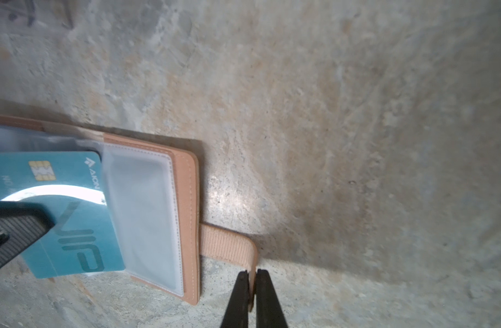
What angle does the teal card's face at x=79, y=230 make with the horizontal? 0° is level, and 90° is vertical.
14°
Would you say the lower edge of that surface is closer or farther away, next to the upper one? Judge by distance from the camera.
farther away
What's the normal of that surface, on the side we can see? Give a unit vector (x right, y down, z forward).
x=-0.03, y=0.36, z=-0.93
